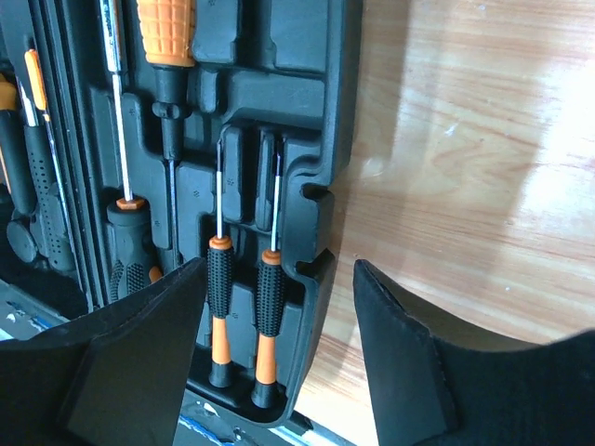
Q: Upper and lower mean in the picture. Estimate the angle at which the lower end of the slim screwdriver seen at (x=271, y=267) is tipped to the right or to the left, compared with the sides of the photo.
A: 4° to the left
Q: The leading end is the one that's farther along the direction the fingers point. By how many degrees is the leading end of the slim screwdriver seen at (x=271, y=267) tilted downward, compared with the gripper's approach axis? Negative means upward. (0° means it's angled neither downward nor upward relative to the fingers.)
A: -63
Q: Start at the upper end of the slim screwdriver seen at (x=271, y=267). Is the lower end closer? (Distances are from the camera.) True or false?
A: false
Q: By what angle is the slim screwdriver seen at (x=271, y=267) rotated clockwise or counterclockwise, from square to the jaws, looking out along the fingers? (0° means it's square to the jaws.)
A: 5° clockwise
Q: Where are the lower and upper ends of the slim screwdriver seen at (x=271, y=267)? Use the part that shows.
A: (x=263, y=407) and (x=280, y=140)
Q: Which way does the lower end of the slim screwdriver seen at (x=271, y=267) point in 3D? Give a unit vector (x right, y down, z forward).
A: (-0.08, 0.92, 0.39)
